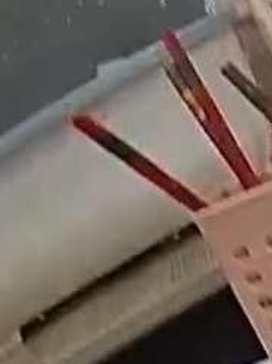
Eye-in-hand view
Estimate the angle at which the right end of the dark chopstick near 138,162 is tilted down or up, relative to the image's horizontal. Down by 36°.
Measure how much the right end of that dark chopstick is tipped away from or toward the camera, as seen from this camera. Away from the camera by 6°.
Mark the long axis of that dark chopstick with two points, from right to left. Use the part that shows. 204,210 and 72,115
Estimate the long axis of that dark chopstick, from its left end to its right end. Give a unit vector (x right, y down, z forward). (0.81, 0.58, 0.11)
